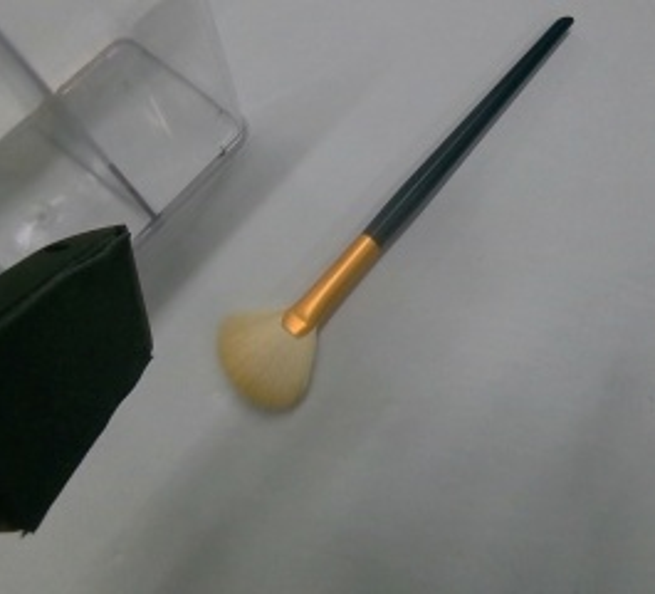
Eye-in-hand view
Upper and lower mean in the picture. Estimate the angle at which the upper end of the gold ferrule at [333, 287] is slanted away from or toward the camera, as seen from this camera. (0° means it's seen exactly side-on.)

away from the camera by 11 degrees

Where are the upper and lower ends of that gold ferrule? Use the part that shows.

[374, 241] and [291, 333]

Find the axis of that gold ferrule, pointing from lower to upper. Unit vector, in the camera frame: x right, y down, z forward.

[0.65, -0.74, 0.17]

